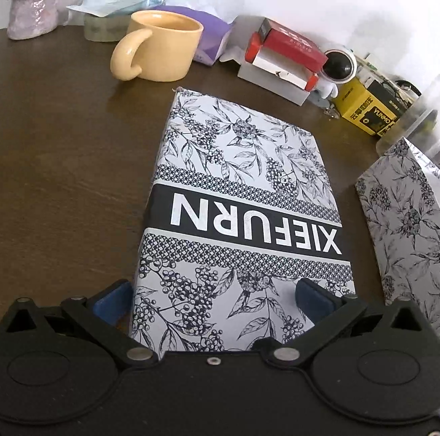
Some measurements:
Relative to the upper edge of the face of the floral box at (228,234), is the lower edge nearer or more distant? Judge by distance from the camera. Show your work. Normal (right, down, forward): (0.35, -0.48, -0.80)
Result: Nearer.
